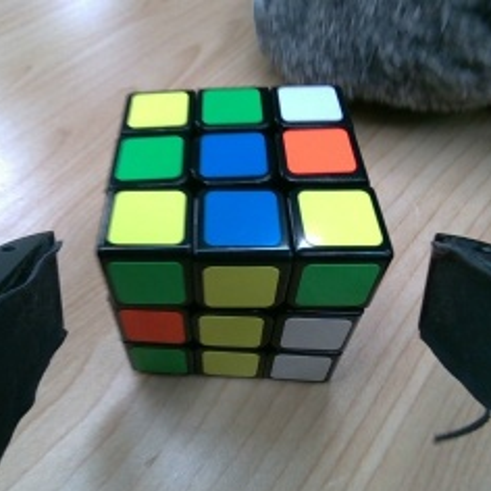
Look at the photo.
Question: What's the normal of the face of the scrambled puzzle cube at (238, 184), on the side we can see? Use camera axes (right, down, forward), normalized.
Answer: (0.03, -0.57, -0.82)

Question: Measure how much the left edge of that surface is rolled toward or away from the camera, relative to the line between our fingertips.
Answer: 3 degrees away from the camera

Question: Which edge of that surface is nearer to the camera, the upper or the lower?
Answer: The lower edge

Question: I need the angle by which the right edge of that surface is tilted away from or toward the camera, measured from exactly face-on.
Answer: 1 degree away from the camera

